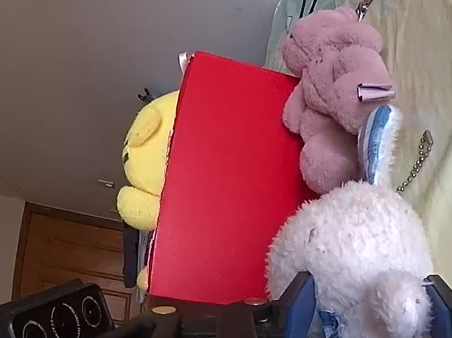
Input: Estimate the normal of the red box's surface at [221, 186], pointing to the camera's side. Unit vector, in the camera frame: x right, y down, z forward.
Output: x=0.18, y=-0.31, z=-0.93
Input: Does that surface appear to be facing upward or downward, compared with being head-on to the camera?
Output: upward
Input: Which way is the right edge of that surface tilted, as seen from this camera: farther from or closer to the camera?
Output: farther from the camera
